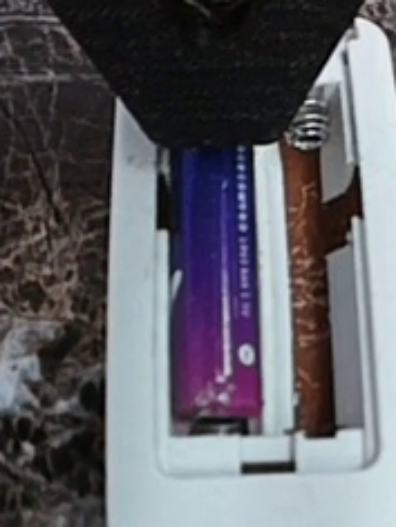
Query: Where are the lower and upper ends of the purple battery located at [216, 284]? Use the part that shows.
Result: [217, 419] and [216, 148]
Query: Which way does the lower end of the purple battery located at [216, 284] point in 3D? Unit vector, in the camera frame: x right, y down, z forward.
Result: [0.00, 0.91, -0.41]
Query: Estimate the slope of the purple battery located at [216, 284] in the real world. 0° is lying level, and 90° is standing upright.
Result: 1°.
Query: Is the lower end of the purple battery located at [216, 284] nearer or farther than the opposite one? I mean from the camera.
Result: Nearer.
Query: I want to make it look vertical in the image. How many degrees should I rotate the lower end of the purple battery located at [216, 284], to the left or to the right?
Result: 0°.
